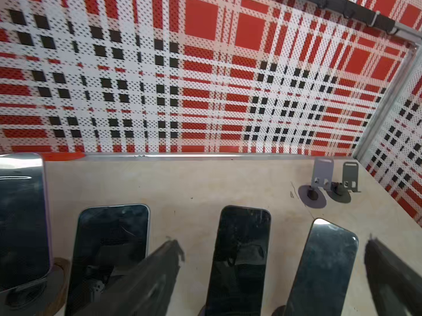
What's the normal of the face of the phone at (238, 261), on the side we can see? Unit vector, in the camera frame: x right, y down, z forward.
(-0.09, -0.11, -0.99)
